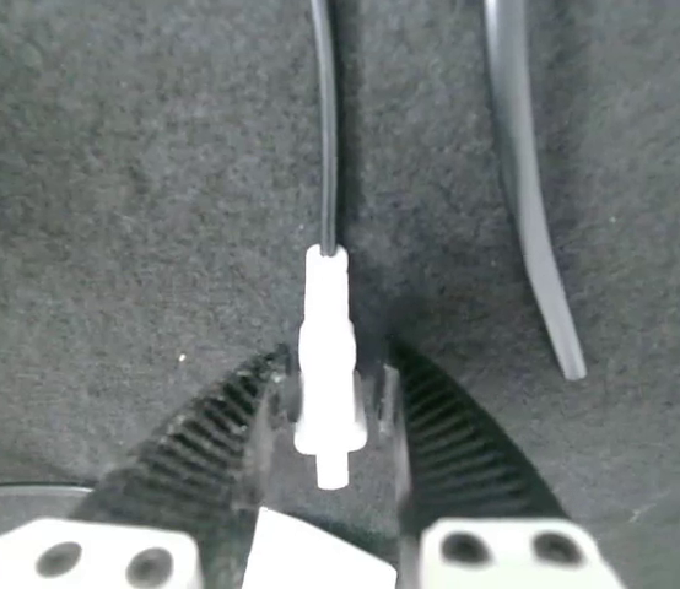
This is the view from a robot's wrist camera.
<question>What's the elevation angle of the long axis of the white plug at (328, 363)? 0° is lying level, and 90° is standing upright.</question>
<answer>24°</answer>
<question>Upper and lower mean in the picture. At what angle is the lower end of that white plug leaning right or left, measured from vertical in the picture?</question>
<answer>2° right</answer>
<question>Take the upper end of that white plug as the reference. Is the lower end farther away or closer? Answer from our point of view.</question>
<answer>Farther away</answer>
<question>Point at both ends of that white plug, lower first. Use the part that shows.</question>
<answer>(331, 489) and (324, 245)</answer>
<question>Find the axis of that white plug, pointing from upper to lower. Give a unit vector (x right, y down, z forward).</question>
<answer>(0.02, 0.97, 0.24)</answer>
